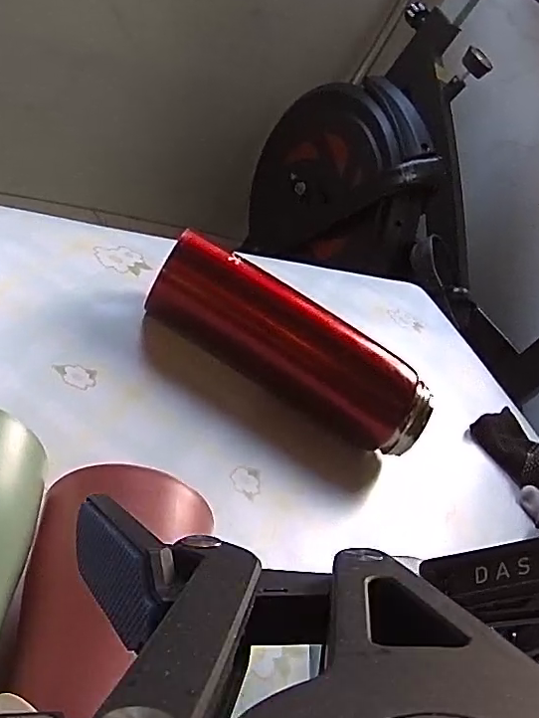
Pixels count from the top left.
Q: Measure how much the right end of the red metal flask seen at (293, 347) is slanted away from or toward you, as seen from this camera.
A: 4 degrees away from me
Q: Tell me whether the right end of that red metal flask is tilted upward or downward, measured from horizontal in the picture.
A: Downward
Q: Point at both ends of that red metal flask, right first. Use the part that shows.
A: (419, 434) and (163, 264)
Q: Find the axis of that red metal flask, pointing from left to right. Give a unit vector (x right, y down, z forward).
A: x=0.84, y=0.53, z=0.05
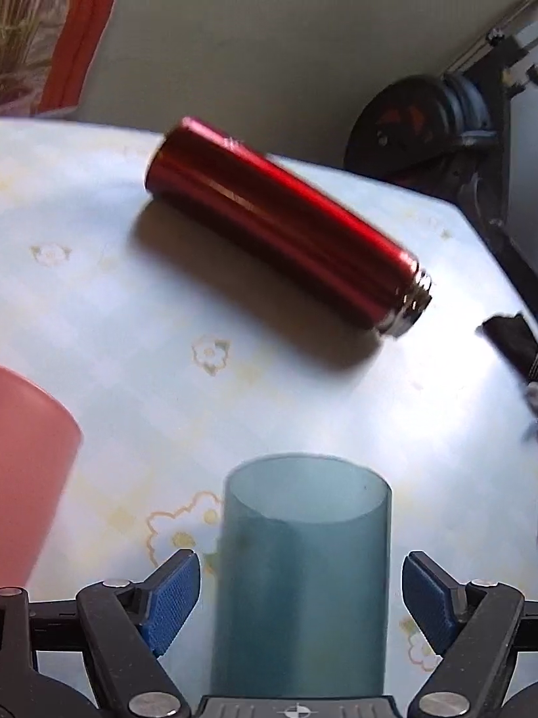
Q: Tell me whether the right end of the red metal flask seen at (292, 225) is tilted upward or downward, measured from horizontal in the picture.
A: Downward
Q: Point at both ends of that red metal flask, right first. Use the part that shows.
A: (418, 316) and (160, 145)
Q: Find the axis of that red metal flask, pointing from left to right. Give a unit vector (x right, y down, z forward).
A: x=0.82, y=0.57, z=-0.01
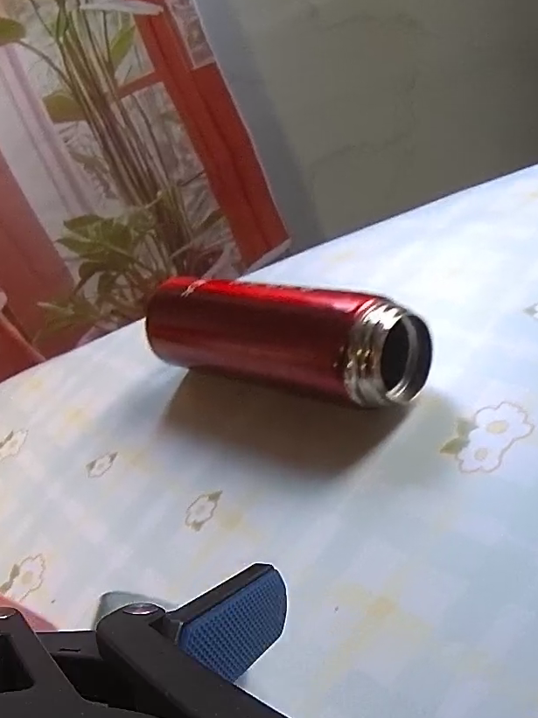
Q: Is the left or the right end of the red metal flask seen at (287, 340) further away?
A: The left end
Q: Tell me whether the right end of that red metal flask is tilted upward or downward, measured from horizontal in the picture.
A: Downward
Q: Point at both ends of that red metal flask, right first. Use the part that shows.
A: (429, 366) and (146, 315)
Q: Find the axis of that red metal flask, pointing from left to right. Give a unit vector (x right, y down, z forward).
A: x=0.68, y=0.15, z=-0.72
